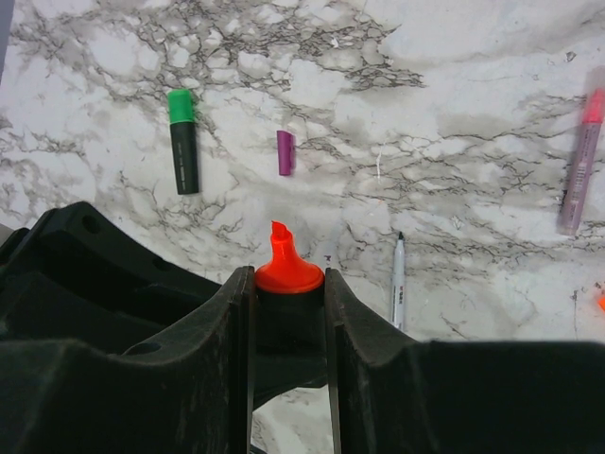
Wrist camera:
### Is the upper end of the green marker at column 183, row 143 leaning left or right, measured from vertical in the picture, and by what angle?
left by 6 deg

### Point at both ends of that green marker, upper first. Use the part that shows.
column 178, row 89 and column 189, row 194

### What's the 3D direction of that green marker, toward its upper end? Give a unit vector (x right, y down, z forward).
(-0.08, -0.99, -0.06)

